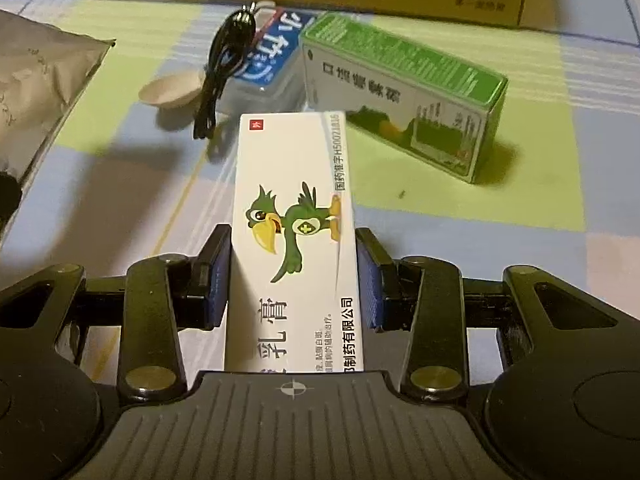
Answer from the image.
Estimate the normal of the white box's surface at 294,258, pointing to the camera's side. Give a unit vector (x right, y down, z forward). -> (-0.01, -0.38, -0.93)
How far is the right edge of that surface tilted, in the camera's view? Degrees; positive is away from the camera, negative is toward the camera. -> -3
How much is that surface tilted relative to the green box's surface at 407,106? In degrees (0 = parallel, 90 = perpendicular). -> 85 deg
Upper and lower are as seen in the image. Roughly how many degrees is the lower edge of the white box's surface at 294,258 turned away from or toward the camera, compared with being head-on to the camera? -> toward the camera by 20 deg
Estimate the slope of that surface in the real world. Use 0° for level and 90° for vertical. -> 7 deg
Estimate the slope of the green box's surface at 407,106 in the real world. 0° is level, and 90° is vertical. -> 87 deg
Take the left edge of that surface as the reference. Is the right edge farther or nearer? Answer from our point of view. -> nearer
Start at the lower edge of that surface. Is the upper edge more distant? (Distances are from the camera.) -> no
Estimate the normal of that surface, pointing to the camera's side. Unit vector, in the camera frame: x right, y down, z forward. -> (-0.60, 0.71, -0.38)
